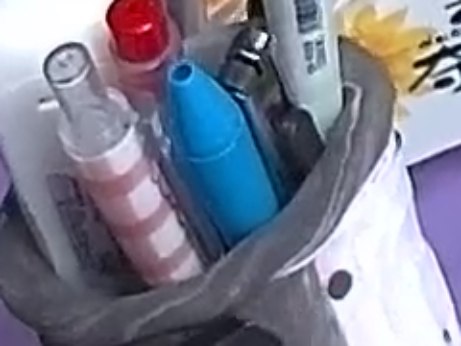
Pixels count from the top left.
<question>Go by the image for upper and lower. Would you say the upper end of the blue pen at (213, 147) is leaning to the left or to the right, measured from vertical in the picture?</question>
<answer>To the left</answer>
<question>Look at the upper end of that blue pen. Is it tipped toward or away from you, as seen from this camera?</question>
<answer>Toward me</answer>
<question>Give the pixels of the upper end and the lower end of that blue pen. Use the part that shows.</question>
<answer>(173, 63) and (256, 231)</answer>
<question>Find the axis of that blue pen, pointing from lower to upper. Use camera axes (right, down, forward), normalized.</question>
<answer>x=-0.38, y=-0.72, z=-0.58</answer>
